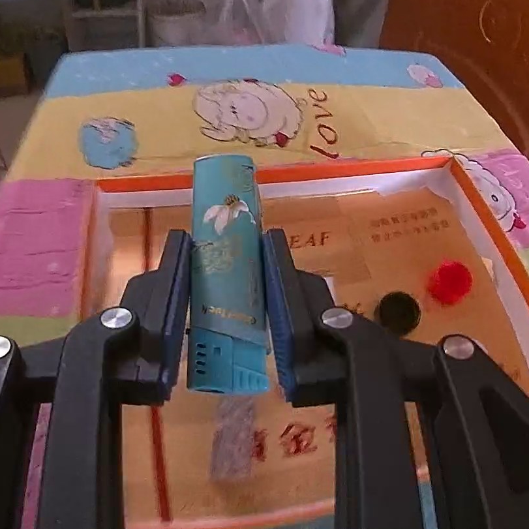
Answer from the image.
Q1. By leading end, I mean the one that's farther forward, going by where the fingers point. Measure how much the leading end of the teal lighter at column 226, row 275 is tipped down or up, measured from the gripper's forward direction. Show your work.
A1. Ends: upper column 224, row 154; lower column 228, row 396
Axis, lower to upper (right, down, forward): x=-0.06, y=-0.93, z=0.37
Fingers: x=-0.09, y=-0.55, z=0.83
Result: 35° up

